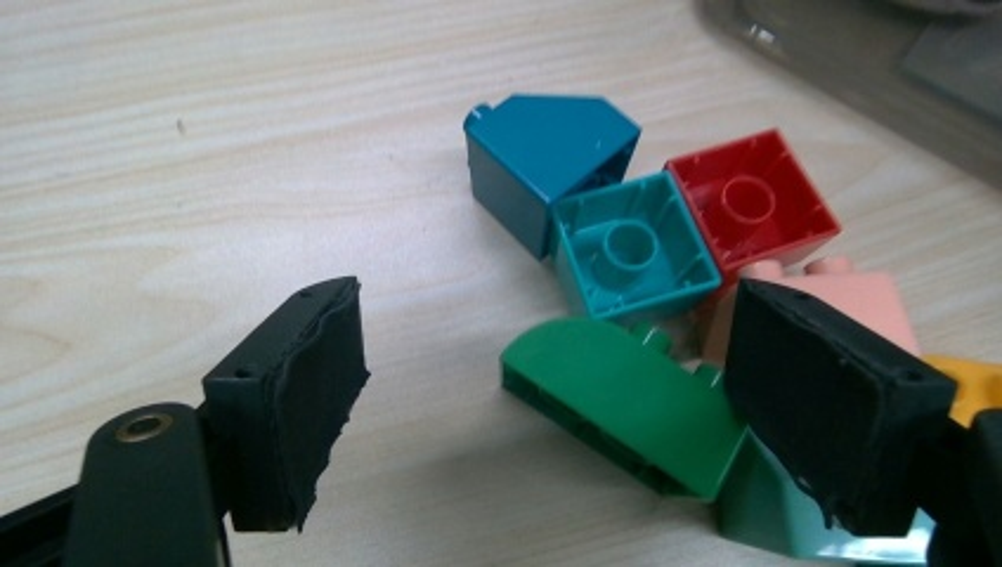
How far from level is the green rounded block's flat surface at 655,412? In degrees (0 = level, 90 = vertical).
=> 3 degrees
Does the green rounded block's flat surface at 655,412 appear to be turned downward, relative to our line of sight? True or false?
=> false
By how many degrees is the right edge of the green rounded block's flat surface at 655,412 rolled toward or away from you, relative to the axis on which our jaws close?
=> toward by 1 degree
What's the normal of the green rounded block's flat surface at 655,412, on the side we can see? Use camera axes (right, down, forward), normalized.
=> (-0.01, -0.40, -0.92)
